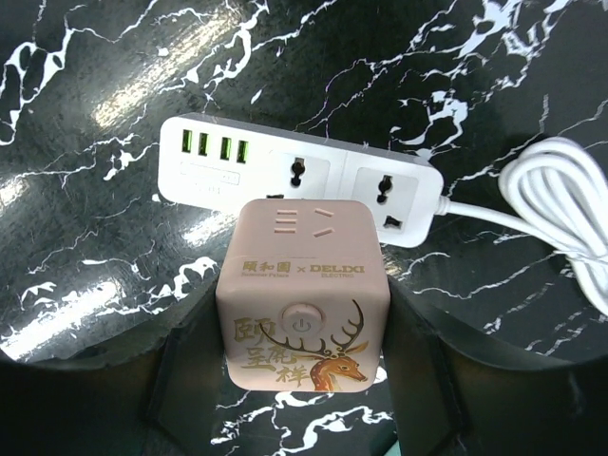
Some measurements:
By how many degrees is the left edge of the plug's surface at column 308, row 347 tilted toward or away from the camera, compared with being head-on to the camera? 0 degrees
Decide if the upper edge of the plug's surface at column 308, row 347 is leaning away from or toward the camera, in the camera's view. toward
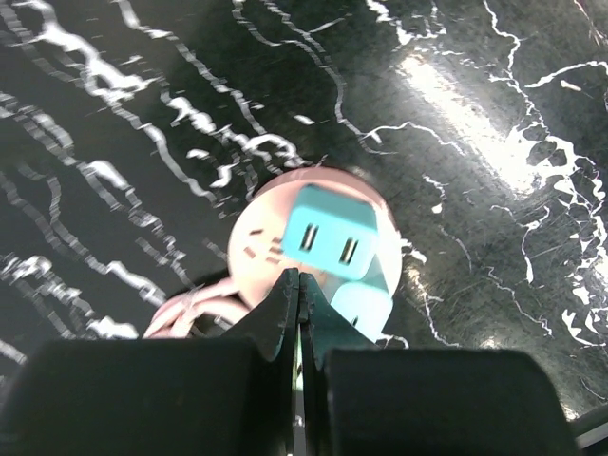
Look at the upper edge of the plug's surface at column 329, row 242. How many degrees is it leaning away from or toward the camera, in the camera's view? toward by 20 degrees
